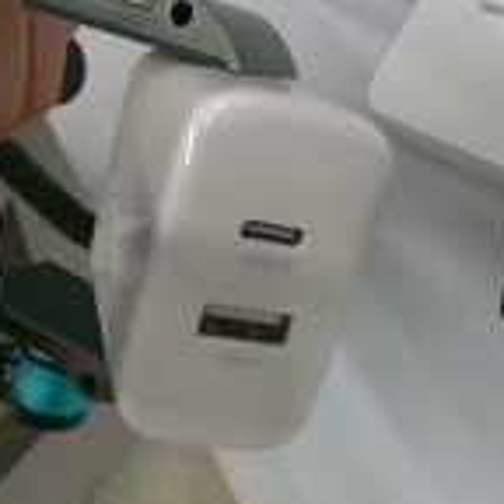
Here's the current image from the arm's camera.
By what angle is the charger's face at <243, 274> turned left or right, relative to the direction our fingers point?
right by 1°
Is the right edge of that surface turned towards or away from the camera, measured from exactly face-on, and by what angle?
away by 5°
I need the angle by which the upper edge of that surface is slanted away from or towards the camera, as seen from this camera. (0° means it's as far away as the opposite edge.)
towards by 21°
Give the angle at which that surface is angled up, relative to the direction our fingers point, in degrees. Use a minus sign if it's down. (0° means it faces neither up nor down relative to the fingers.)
-1
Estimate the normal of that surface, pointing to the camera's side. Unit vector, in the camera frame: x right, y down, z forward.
[0.10, 0.33, -0.94]
